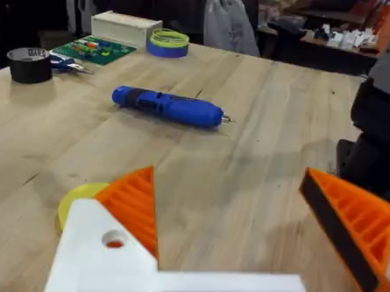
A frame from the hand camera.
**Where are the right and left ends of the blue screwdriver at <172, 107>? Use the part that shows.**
<232, 121> and <112, 93>

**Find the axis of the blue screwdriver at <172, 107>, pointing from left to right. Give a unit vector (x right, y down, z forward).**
(0.95, 0.25, -0.19)

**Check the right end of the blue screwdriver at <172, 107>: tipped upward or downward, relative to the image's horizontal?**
downward

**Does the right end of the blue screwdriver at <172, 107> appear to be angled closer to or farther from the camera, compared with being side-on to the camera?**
closer to the camera

